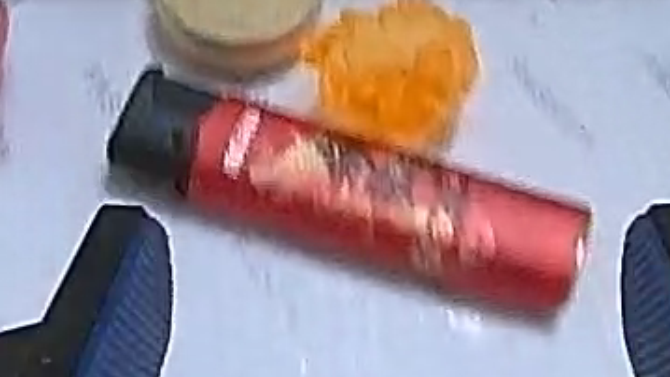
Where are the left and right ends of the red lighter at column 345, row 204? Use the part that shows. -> column 114, row 123 and column 579, row 277
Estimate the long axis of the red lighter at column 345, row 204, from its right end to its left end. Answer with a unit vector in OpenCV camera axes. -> [-0.95, -0.32, 0.08]
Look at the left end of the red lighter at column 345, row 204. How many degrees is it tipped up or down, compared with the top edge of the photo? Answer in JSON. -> {"direction": "up", "degrees": 18}
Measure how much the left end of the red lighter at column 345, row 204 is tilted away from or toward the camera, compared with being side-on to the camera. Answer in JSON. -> {"direction": "away", "degrees": 4}
